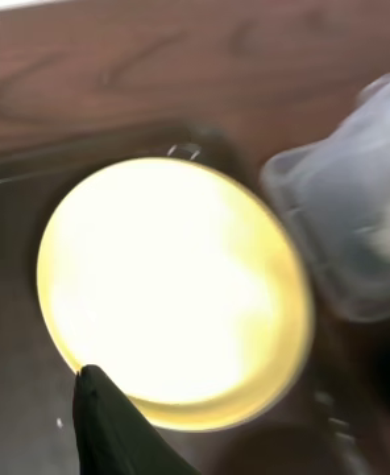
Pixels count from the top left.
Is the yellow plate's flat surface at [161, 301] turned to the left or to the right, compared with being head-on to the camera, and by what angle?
Right by 22 deg.
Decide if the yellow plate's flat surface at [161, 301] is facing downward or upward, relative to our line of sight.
Up.
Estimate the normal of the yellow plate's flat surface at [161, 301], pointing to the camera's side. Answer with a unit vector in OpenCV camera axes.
(0.42, -0.34, -0.84)
